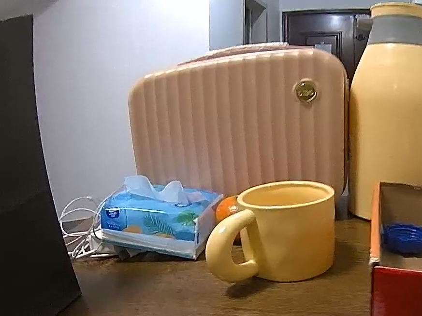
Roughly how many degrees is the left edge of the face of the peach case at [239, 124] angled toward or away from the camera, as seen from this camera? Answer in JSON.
{"direction": "away", "degrees": 16}
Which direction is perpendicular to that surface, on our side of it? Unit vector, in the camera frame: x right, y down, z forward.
(-0.34, 0.18, -0.92)
